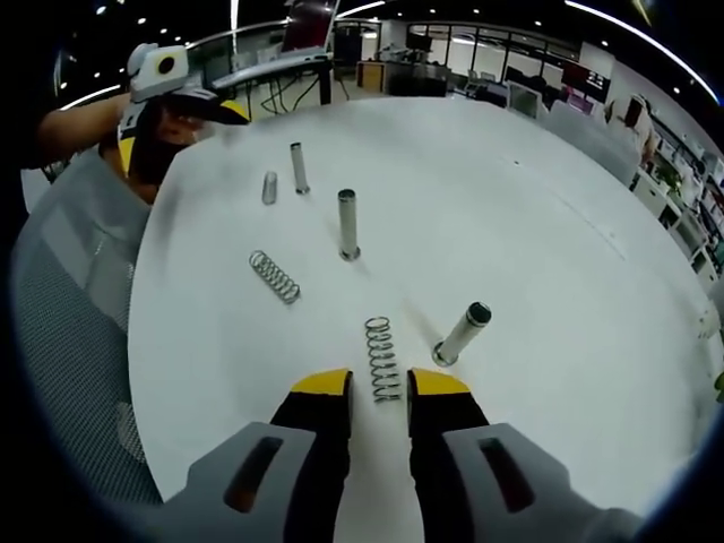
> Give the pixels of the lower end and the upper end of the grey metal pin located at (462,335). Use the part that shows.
(435,363) and (486,305)
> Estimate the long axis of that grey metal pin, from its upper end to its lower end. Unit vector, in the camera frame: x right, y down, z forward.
(-0.01, 0.62, 0.79)
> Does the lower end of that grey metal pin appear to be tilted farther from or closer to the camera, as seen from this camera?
Farther.
